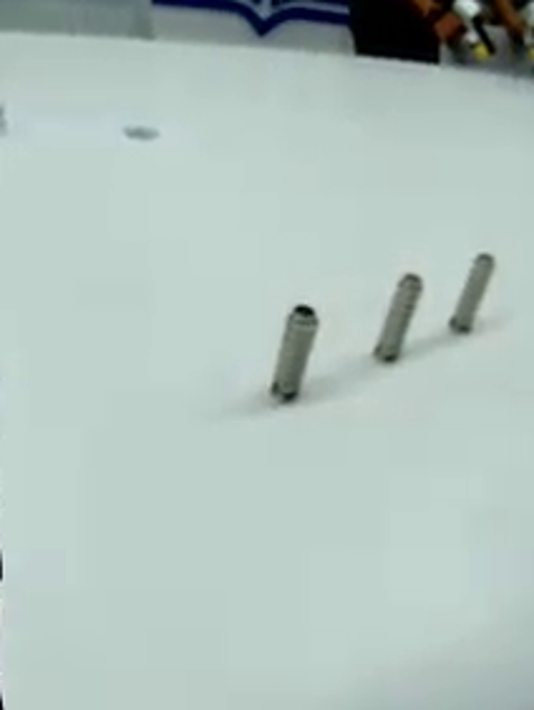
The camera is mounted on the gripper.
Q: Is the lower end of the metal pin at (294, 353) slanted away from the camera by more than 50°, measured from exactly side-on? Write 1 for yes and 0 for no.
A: 0
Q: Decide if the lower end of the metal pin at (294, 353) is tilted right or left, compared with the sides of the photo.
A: Left
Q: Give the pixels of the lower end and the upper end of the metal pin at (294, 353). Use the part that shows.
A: (281, 400) and (306, 306)
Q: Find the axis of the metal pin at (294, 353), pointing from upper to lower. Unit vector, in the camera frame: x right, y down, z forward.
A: (-0.16, 0.73, 0.66)
